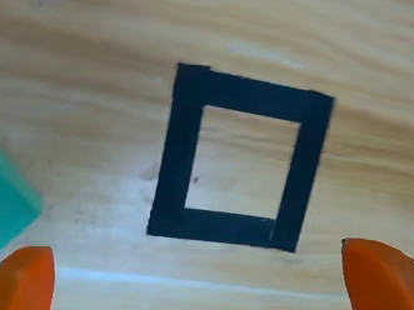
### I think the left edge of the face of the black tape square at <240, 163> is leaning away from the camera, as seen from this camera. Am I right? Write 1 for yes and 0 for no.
0

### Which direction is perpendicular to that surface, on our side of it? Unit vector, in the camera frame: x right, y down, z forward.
[0.28, 0.12, -0.95]

